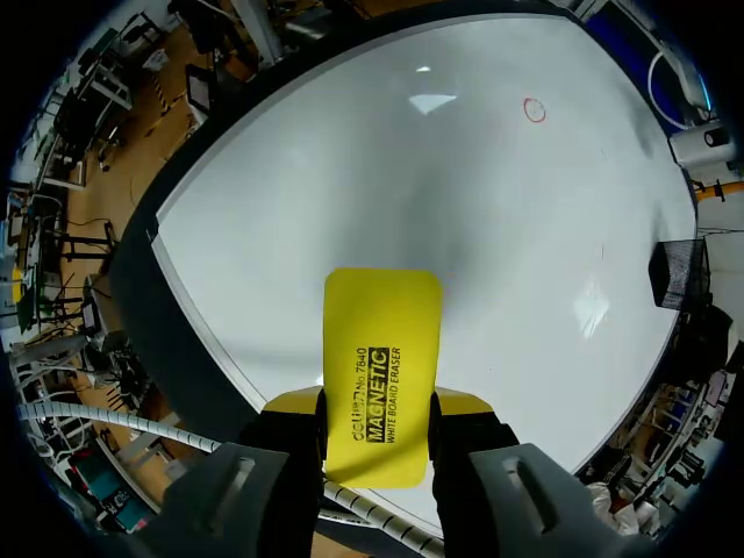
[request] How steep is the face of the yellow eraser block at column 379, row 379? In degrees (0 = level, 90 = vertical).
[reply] 6°
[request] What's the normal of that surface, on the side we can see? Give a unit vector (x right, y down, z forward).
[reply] x=-0.02, y=-0.08, z=-1.00
